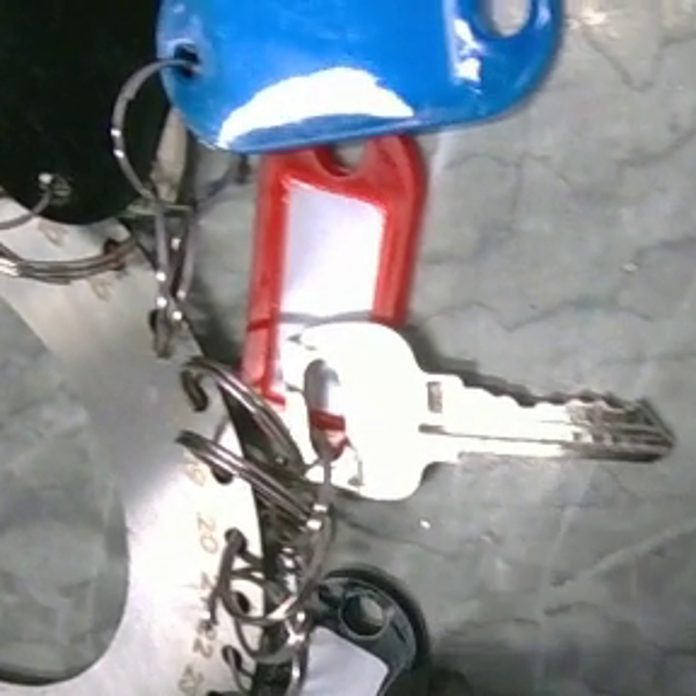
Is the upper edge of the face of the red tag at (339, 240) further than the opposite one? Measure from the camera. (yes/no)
no
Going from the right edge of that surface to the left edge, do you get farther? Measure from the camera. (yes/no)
yes
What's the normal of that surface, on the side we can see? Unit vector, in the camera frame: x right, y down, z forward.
(-0.47, 0.26, -0.85)
